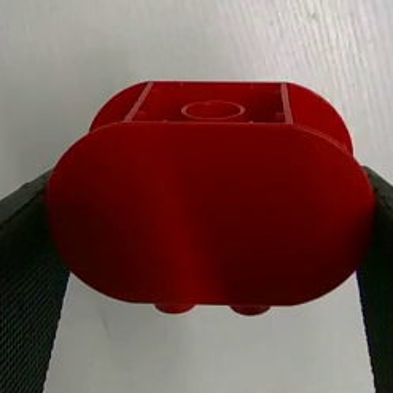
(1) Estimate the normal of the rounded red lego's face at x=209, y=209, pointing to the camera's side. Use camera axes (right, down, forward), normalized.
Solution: [-0.09, 0.43, -0.90]
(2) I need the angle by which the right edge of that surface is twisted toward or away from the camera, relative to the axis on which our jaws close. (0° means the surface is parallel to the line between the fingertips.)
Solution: 1 deg toward
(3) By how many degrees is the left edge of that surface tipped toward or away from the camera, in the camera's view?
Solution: 5 deg away
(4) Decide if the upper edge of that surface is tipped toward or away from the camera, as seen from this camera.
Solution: Toward
